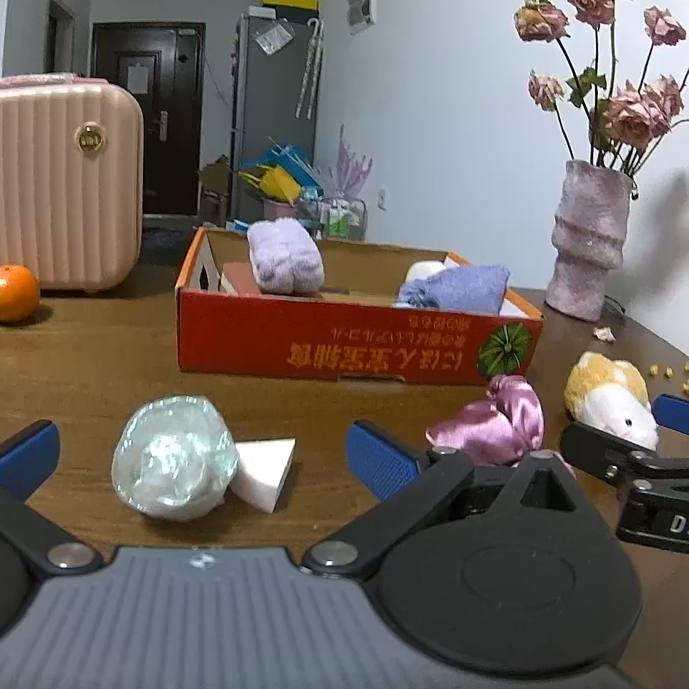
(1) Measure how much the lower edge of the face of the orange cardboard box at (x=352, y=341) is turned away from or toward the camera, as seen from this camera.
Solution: Away by 30 degrees.
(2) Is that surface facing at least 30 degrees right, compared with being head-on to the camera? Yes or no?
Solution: No.
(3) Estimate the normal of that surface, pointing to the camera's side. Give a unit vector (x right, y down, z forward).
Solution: (0.20, 0.49, -0.85)
